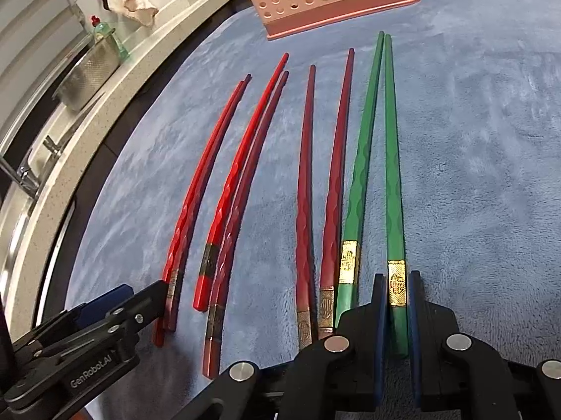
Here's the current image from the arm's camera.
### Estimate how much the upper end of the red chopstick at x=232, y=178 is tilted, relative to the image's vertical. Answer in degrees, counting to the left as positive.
-19

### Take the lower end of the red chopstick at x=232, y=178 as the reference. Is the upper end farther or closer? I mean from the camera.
Farther

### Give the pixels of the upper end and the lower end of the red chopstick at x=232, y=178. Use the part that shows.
x=286, y=53 and x=199, y=311

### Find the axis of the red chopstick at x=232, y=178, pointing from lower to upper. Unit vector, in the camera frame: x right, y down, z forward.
x=0.19, y=-0.86, z=0.48

